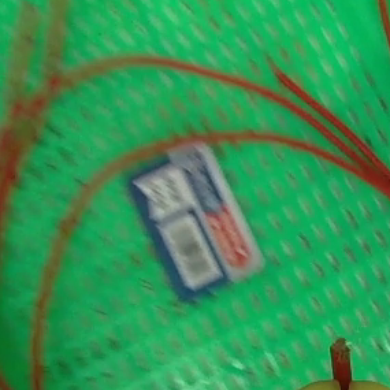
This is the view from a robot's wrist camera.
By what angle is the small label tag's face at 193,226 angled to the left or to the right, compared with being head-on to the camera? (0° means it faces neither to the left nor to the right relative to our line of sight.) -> left by 12 deg
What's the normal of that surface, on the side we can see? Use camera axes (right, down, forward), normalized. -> [-0.20, -0.13, -0.97]
